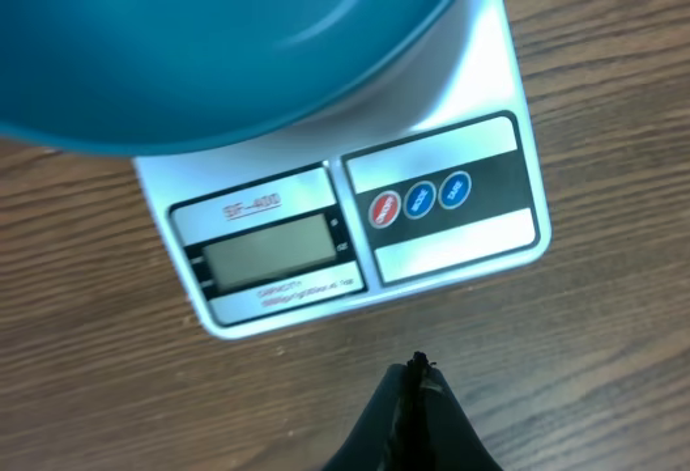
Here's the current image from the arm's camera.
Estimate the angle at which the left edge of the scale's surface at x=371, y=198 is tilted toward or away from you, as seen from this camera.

away by 6°

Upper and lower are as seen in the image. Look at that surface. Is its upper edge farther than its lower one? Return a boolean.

false

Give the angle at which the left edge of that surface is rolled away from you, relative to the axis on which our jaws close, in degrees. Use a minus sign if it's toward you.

0

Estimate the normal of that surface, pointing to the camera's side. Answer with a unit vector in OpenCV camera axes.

x=-0.16, y=0.24, z=-0.96

